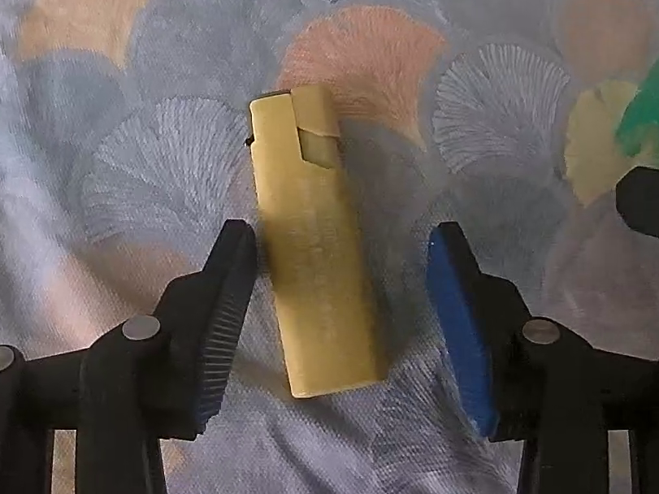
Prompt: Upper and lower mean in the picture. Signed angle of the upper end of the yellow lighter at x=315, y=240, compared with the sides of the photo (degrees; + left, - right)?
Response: 11

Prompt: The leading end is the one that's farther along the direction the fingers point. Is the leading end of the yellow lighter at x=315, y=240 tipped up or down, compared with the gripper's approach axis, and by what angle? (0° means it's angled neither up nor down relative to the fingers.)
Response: Up by 52 degrees

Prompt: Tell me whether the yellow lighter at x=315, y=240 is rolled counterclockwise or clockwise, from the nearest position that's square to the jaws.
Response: Counterclockwise

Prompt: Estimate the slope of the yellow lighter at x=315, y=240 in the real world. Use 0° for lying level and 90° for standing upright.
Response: 1 degree

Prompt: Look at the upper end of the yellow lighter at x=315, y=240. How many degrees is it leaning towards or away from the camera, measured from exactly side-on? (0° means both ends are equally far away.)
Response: Away by 8 degrees

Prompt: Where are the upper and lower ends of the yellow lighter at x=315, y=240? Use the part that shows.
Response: x=285, y=87 and x=347, y=392

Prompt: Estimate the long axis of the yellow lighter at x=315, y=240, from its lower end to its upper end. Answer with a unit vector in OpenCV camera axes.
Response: (-0.20, -0.97, 0.11)

